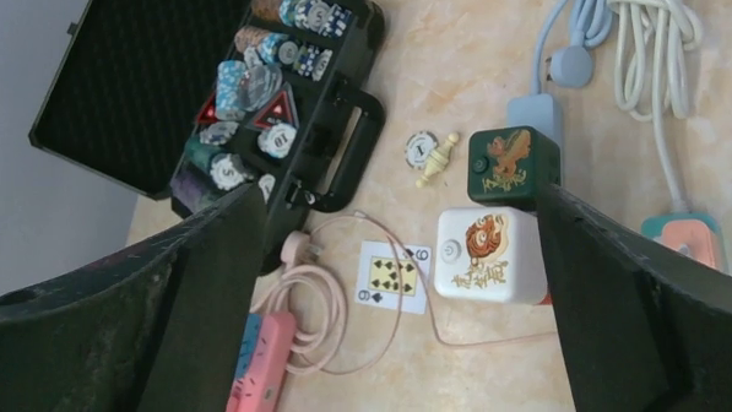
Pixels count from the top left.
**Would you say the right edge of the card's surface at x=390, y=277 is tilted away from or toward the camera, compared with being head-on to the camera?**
Toward.

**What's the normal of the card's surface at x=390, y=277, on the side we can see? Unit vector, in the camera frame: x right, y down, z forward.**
[-0.64, -0.15, -0.75]

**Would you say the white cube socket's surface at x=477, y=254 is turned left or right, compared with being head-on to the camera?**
Left.

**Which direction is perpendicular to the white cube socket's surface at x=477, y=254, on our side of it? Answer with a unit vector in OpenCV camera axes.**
[-0.61, -0.16, -0.78]

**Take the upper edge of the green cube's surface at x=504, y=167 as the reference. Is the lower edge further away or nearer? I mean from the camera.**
Nearer.

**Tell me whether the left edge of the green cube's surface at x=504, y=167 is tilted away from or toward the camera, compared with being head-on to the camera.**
Away.

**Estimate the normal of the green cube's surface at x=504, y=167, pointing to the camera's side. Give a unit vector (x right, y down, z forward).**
[-0.64, -0.16, -0.75]

